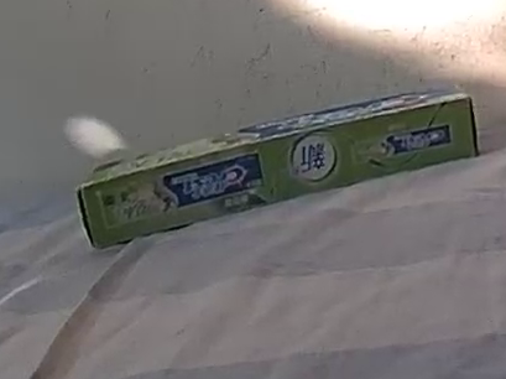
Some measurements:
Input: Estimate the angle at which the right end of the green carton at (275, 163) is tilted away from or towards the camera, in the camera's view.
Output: 3 degrees towards the camera
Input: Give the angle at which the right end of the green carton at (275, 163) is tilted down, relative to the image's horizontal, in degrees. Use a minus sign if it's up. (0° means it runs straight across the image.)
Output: -14
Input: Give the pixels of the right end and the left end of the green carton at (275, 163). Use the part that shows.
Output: (476, 117) and (80, 218)
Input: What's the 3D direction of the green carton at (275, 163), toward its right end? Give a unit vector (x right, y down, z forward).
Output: [0.97, -0.22, -0.08]
